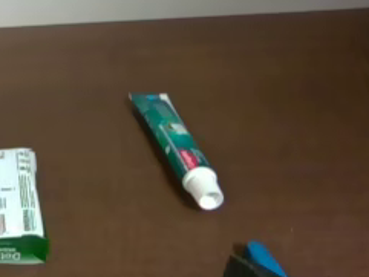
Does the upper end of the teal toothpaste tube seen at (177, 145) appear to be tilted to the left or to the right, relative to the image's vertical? left
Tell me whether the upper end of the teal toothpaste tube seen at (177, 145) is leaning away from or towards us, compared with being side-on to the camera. away
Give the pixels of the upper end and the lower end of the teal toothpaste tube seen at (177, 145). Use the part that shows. (140, 88) and (217, 207)
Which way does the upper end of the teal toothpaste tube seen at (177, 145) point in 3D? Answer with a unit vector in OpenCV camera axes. x=-0.33, y=-0.54, z=0.77
